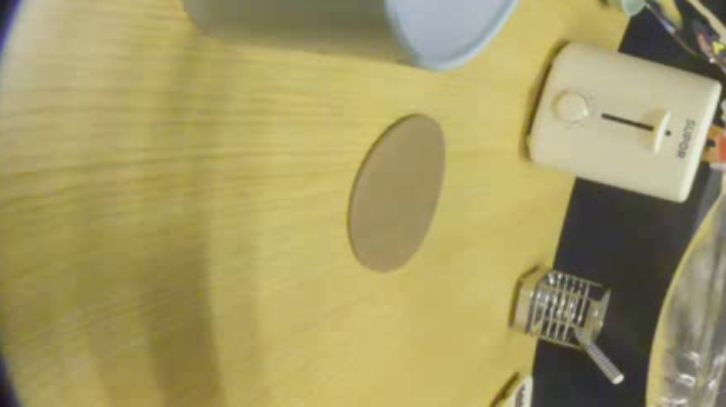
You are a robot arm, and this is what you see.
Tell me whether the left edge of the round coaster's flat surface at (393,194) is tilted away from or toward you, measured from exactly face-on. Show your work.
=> Normal (right, down, forward): [0.78, 0.25, -0.57]
Result: Toward
